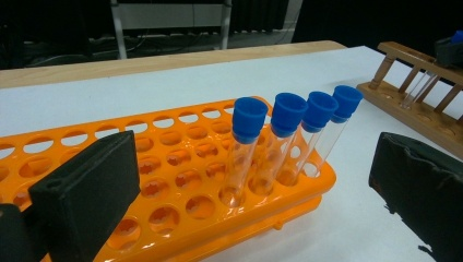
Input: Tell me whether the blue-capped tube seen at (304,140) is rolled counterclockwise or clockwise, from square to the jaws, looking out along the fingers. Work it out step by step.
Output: Ends: lower (282,184); upper (327,94)
Axis, upper to lower (right, down, forward): [-0.12, 0.70, 0.70]
Fingers: [0.00, -0.30, 0.95]
Result: Clockwise
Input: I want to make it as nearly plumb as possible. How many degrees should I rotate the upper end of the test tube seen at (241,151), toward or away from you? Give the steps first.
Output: Ends: upper (254,98); lower (229,206)
Axis, lower to upper (right, down, forward): [0.11, -0.69, -0.71]
Up: [0.12, -0.76, -0.64]
Result: Turn it away from me by 5 deg
